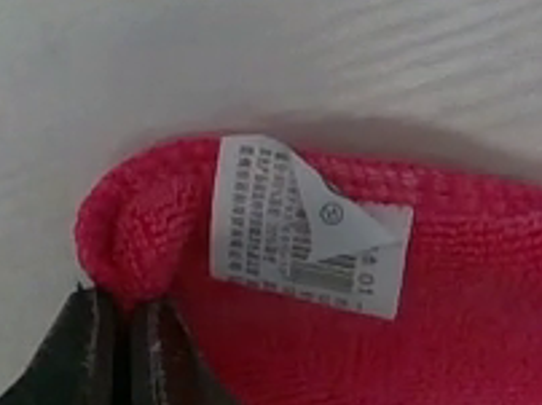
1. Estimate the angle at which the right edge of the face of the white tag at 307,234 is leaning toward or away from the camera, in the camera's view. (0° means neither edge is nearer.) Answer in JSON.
{"direction": "away", "degrees": 4}
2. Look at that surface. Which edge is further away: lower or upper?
lower
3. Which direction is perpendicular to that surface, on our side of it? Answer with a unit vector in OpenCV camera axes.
x=0.03, y=0.38, z=-0.92
